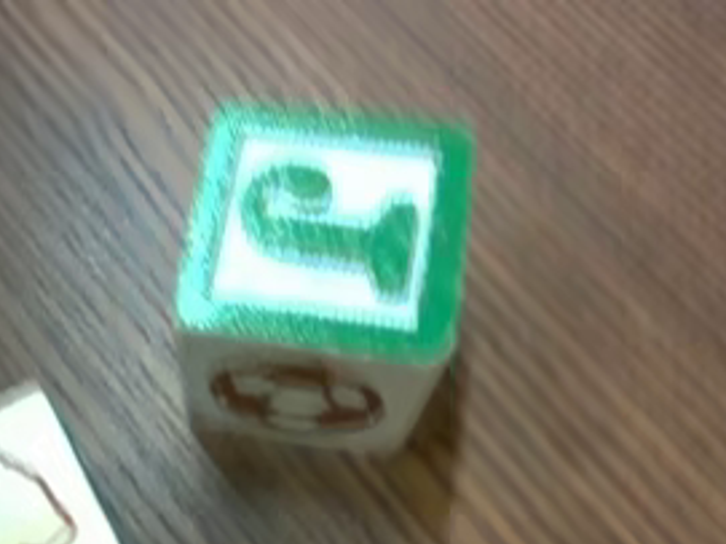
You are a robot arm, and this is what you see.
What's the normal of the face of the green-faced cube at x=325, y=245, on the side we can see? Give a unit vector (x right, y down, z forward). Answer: (0.10, -0.49, -0.87)
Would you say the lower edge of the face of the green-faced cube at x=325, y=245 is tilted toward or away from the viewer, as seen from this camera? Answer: toward the viewer
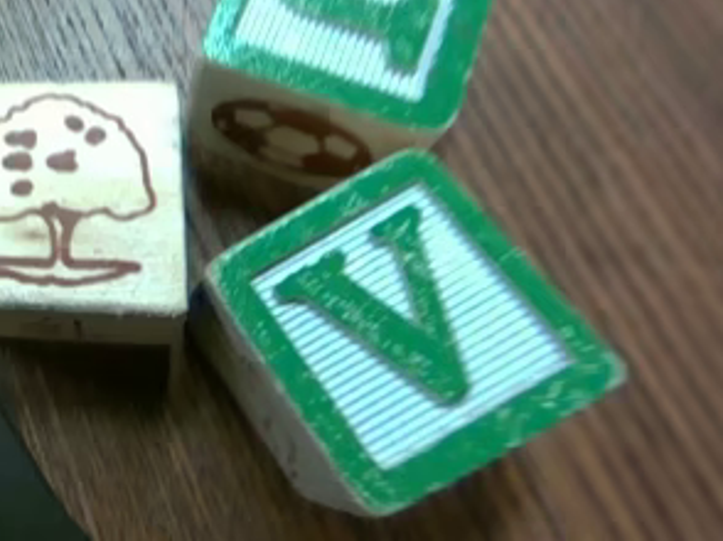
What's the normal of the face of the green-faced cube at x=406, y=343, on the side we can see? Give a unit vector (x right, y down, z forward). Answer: (0.25, -0.21, -0.95)
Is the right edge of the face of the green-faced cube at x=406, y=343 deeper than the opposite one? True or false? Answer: true
